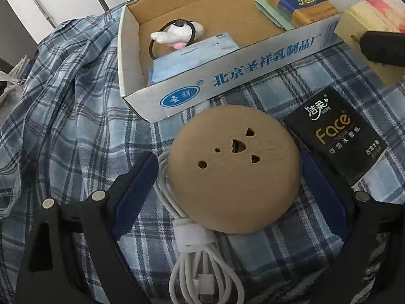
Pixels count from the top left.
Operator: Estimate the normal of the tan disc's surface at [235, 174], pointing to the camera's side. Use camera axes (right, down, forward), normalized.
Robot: [-0.10, -0.37, -0.92]
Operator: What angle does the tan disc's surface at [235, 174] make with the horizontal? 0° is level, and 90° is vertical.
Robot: 10°
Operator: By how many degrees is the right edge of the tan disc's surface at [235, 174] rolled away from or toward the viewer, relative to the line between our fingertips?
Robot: 0°
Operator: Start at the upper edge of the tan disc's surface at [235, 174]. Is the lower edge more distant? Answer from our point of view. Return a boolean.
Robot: false
